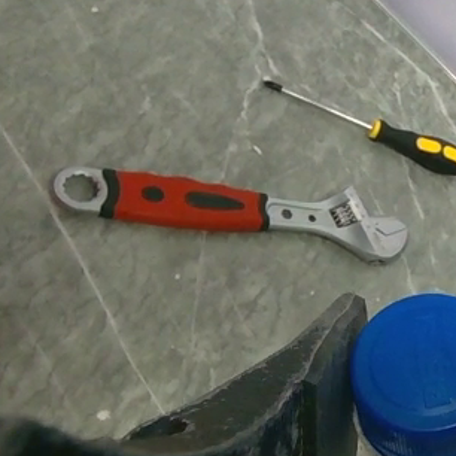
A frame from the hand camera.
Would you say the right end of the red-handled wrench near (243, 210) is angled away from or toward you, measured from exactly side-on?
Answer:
Away from me.
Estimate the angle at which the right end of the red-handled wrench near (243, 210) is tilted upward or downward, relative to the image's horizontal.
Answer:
Downward by 7 degrees.
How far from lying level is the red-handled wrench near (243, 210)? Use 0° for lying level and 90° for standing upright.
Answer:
1 degree.
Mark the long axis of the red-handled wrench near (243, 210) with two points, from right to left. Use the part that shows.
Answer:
(407, 230) and (51, 187)
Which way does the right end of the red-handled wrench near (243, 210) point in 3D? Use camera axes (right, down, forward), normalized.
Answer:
(0.94, 0.10, 0.33)
